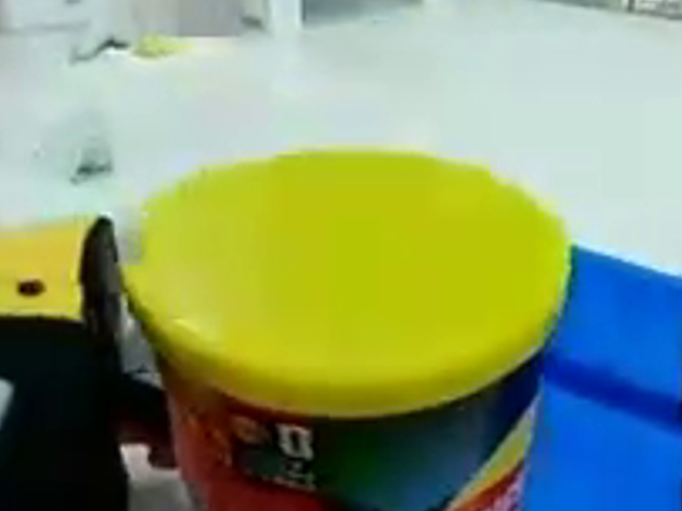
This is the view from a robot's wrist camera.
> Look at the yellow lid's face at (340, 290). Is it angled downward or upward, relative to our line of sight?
Upward
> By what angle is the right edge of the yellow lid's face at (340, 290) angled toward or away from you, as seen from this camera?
2 degrees toward me
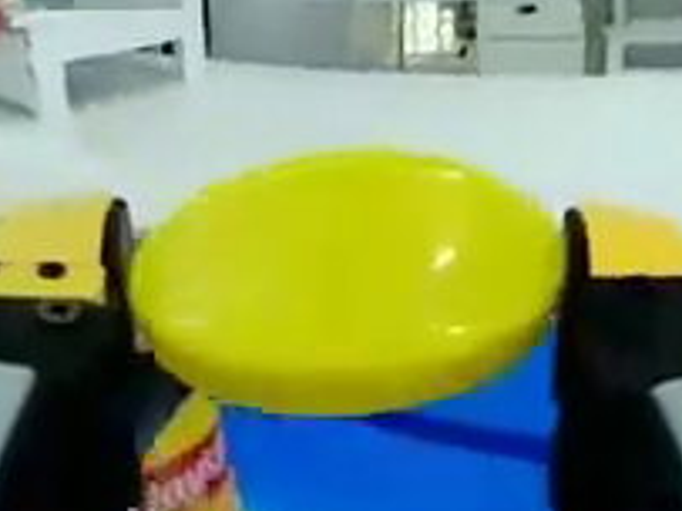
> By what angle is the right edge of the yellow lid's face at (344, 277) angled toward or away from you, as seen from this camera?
3 degrees toward me
